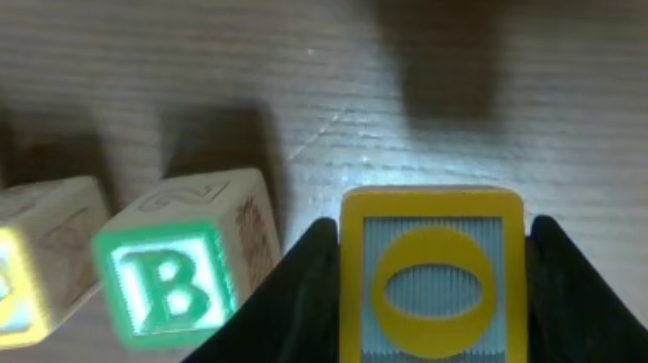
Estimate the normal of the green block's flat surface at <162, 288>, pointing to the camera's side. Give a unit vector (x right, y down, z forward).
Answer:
[-0.21, 0.40, -0.89]
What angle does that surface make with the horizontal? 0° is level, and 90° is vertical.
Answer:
1°
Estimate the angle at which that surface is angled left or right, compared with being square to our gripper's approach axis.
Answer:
3° left
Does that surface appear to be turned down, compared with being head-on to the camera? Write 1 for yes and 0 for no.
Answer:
1
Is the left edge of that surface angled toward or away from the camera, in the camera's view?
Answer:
away
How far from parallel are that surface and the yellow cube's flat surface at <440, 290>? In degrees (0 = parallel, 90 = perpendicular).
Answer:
33°
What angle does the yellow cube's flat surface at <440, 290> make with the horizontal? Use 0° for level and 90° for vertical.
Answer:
33°
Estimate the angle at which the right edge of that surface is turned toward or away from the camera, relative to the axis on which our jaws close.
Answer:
4° toward
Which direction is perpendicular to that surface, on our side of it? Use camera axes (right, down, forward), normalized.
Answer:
[-0.23, -0.17, -0.96]
